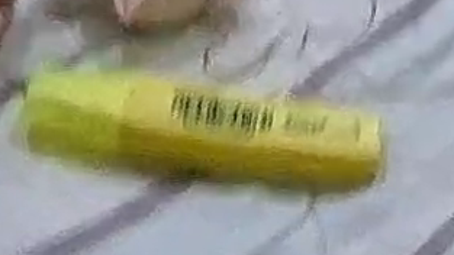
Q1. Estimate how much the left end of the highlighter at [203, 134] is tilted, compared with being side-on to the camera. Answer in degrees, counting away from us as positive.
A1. 4

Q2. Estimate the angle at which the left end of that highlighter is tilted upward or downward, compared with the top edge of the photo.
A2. upward by 8°

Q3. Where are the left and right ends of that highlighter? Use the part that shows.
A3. [23, 102] and [384, 152]

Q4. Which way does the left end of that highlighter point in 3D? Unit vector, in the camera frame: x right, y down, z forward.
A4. (-0.99, -0.14, 0.04)

